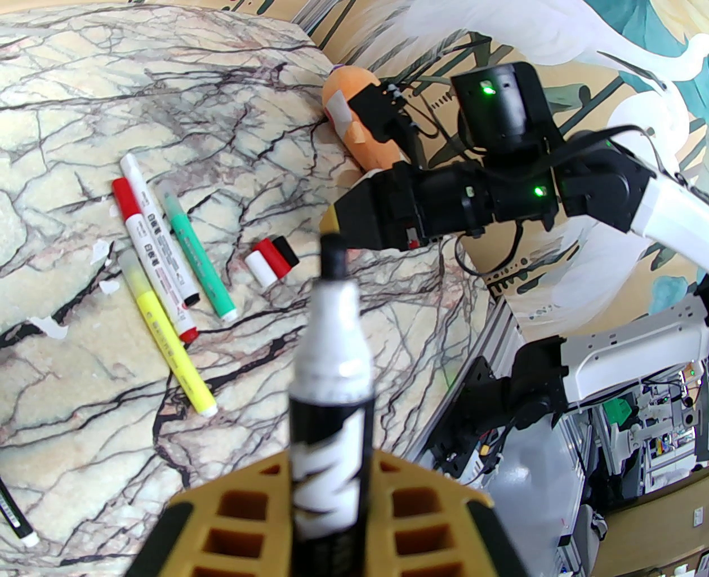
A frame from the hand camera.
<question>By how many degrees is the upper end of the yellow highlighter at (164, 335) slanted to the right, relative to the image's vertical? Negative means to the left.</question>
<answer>-28</answer>
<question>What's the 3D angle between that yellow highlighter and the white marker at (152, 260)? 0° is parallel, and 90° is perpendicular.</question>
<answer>1°</answer>
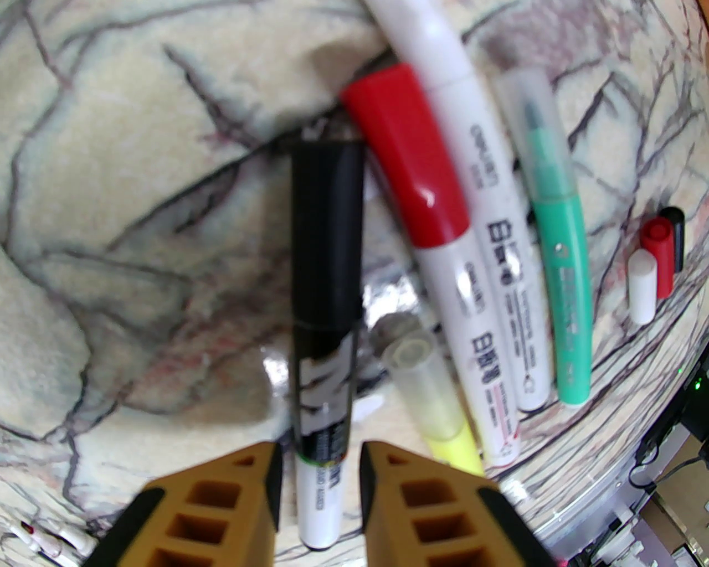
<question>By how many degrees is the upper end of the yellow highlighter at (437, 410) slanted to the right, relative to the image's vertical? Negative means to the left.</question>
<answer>-28</answer>
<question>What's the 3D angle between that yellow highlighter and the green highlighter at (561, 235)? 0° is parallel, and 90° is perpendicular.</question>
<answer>5°</answer>
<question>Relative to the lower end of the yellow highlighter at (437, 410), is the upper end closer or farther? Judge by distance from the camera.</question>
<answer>closer</answer>
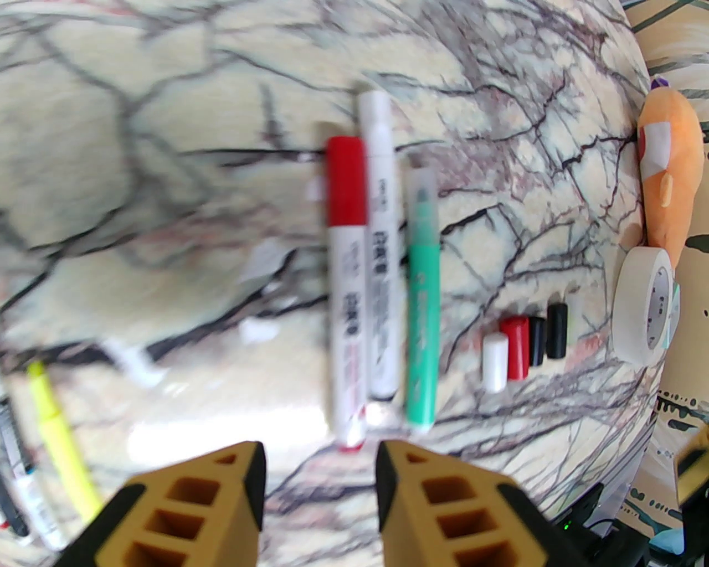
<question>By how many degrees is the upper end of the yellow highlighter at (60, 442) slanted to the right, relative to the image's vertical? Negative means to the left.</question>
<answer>-23</answer>
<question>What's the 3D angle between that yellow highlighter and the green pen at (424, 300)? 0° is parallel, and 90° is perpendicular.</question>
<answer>7°</answer>
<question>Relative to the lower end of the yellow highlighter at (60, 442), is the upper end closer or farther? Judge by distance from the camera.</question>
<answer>closer</answer>
